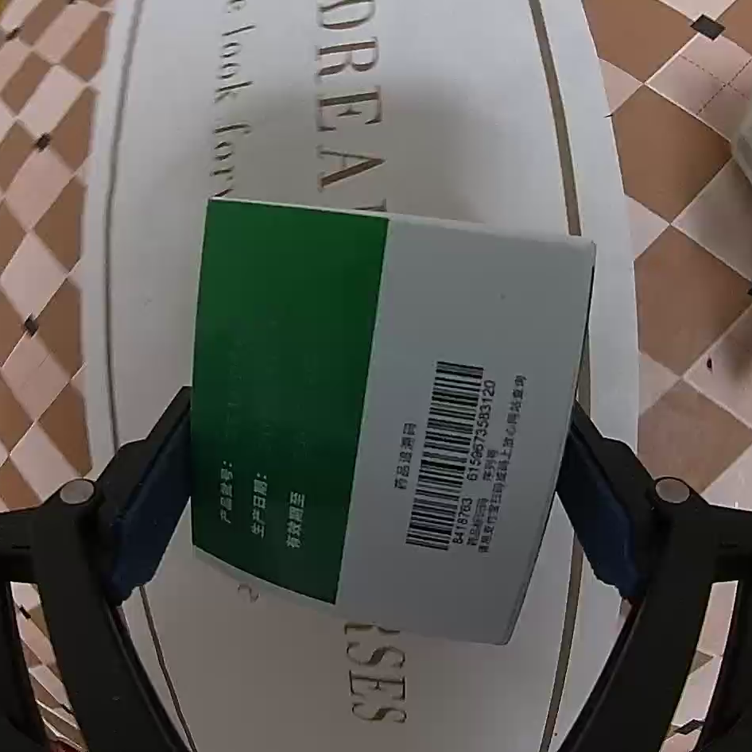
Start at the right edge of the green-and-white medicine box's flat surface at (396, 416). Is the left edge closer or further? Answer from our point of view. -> Further
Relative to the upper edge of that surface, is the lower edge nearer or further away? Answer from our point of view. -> Further away
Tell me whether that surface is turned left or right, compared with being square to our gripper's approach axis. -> Left
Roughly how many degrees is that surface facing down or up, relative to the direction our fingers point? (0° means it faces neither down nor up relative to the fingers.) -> Up by 19 degrees
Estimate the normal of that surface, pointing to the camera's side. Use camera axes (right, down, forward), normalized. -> (-0.24, 0.16, -0.96)
